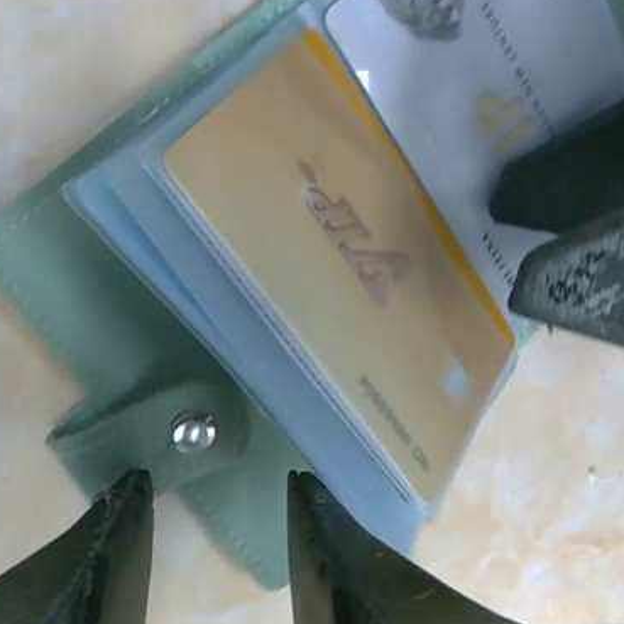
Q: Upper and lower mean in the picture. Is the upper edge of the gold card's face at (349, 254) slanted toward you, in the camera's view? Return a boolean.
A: false
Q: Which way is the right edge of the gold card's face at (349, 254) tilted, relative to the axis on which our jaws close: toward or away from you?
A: away from me
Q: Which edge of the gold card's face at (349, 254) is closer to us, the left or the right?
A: the left edge
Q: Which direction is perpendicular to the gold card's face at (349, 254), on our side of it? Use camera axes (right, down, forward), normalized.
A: [0.70, -0.20, -0.69]
